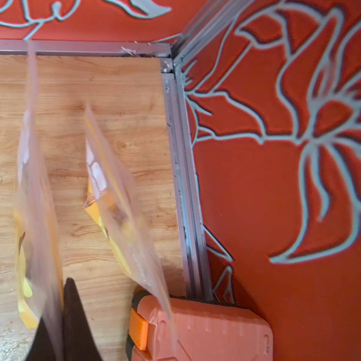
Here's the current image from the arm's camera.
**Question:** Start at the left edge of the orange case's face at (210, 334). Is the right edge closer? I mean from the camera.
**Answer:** no

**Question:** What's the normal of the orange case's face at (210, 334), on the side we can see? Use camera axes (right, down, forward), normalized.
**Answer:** [0.60, -0.11, -0.79]

